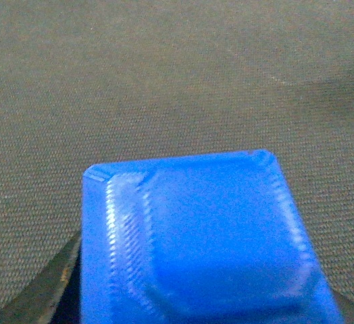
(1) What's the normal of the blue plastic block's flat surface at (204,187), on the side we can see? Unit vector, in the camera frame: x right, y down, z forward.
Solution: [0.11, -0.48, -0.87]
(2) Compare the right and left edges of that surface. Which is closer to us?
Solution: Left
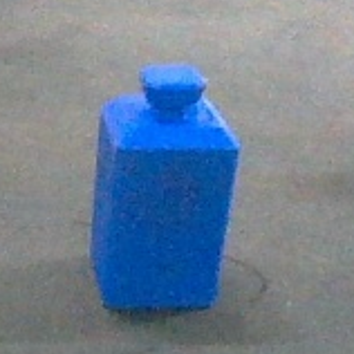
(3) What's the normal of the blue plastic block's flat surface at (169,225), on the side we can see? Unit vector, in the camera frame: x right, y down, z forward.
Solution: [0.20, 0.40, -0.89]
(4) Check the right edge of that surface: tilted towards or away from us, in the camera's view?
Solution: Away
